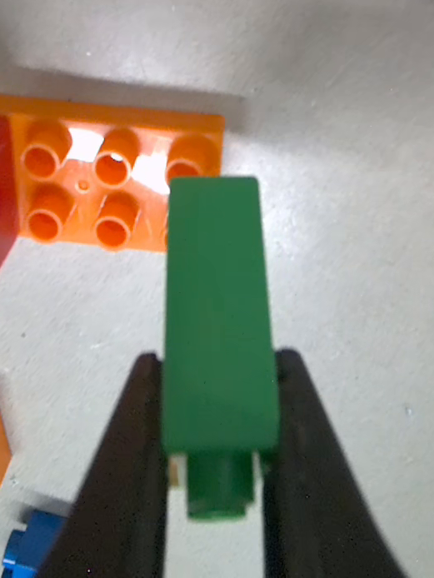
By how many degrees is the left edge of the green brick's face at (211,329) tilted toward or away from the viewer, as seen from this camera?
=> toward the viewer by 1°
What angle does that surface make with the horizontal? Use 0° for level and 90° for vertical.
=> 70°
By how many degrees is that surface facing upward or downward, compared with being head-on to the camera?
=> upward by 25°
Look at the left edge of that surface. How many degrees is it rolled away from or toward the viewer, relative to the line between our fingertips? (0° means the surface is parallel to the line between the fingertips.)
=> toward the viewer by 2°
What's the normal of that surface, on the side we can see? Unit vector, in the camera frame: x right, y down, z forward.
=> x=0.03, y=-0.48, z=-0.88
